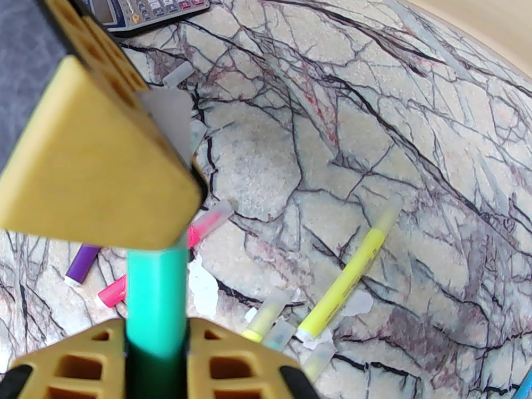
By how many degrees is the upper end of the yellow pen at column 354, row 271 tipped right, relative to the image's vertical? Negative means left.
34
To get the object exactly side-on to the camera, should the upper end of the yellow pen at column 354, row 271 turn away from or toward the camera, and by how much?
turn it 22° toward the camera
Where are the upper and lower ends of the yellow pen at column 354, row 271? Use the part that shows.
column 398, row 197 and column 301, row 340
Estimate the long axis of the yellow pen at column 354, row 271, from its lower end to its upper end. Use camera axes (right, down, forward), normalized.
(0.61, -0.70, 0.36)
